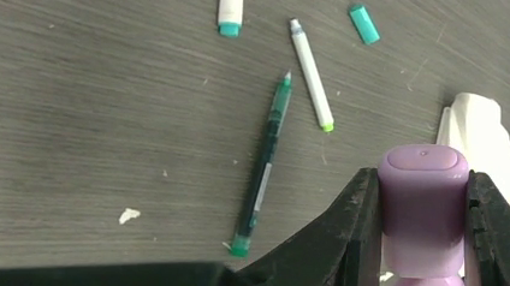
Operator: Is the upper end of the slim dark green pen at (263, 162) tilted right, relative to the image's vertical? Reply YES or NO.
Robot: YES
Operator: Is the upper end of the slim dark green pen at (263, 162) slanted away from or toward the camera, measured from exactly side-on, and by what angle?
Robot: away by 10 deg
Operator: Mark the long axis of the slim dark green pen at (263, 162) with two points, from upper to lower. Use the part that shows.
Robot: (288, 72) and (238, 256)
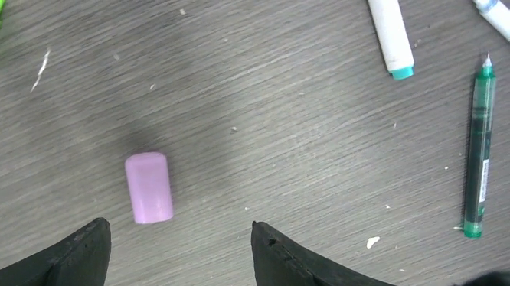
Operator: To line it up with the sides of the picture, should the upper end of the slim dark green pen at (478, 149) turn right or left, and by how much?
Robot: turn it left by 5 deg
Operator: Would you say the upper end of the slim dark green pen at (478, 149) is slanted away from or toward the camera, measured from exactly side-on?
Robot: toward
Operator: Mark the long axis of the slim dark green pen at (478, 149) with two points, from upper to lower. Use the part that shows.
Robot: (487, 54) and (471, 238)
